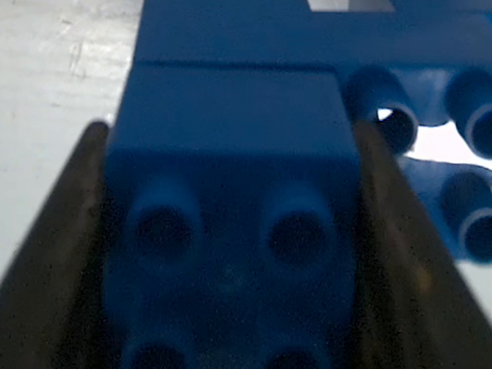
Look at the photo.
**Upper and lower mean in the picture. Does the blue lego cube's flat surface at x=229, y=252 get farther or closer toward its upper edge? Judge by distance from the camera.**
Closer.

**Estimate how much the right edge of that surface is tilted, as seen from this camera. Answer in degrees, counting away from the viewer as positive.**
2

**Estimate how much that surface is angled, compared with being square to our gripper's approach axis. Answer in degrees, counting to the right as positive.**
2

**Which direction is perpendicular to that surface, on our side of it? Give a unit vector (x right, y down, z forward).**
(0.06, 0.32, -0.95)

